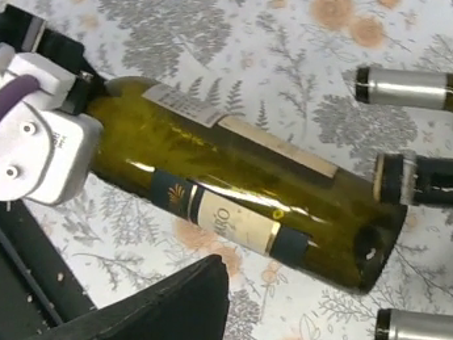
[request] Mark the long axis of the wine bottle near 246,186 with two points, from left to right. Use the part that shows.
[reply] 84,110 and 389,253
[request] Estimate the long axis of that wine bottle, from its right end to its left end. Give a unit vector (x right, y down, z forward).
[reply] x=-0.86, y=-0.41, z=0.32
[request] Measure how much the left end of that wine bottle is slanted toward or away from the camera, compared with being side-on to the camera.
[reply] Away from the camera by 17°
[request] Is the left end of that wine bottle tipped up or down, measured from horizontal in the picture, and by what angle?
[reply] Up by 25°
